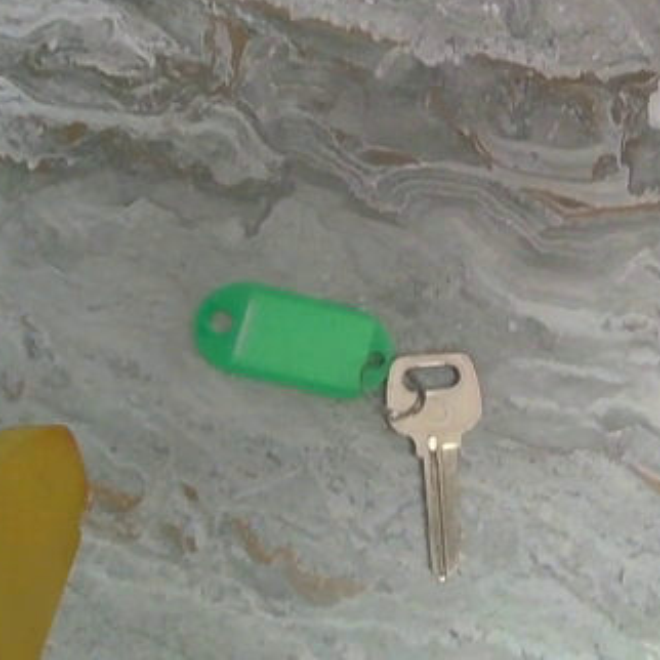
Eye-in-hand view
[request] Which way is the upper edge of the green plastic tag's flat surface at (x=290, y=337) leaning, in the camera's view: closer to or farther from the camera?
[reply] farther
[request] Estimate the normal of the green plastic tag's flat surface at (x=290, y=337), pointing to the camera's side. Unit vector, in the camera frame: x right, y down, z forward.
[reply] (0.05, -0.15, -0.99)
